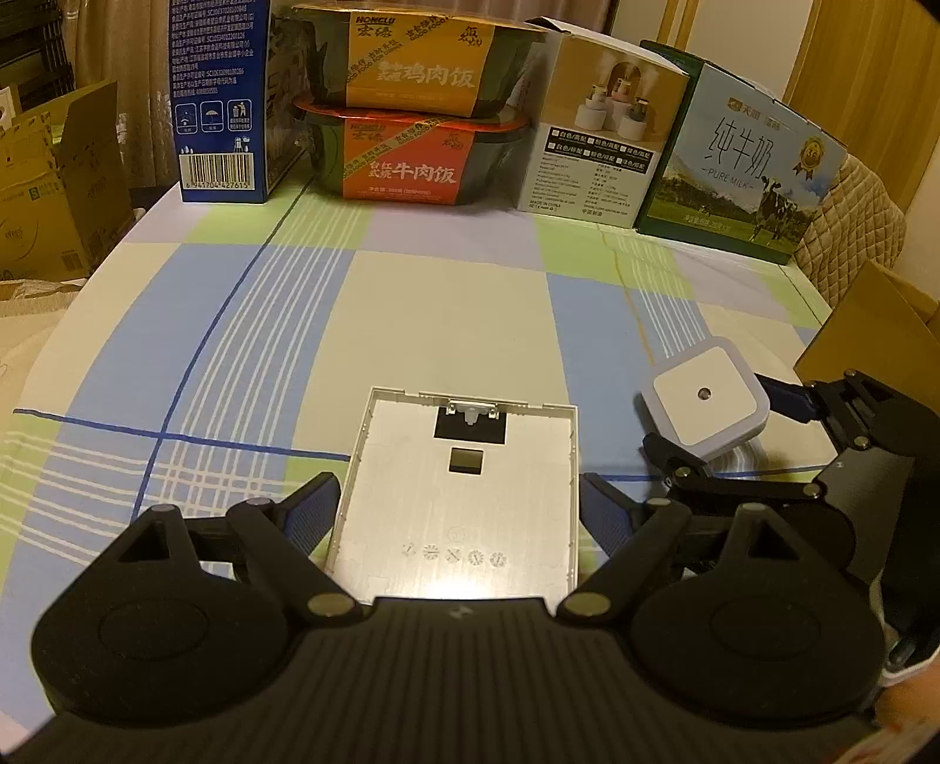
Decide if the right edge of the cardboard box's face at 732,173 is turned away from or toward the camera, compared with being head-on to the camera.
Away

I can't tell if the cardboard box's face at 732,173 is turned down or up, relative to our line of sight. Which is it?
Down

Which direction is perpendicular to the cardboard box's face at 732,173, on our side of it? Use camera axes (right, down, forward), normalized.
(0.14, 0.76, -0.63)

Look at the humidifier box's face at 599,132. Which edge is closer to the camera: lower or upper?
Upper

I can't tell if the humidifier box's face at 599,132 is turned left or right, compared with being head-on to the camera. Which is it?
Right

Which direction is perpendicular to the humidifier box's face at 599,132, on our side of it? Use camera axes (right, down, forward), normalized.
(0.12, 0.76, -0.64)

